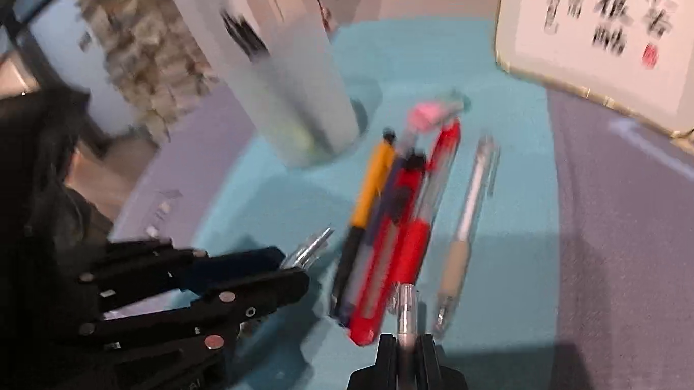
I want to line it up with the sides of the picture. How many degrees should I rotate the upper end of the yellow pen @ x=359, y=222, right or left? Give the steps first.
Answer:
Ends: upper x=392, y=130; lower x=330, y=315
Result: Turn it left by 19 degrees.
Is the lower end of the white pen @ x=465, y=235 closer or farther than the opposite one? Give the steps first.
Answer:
Ends: lower x=435, y=334; upper x=491, y=136
Axis, upper to lower (right, down, forward): [-0.41, 0.77, -0.49]
Result: Closer.
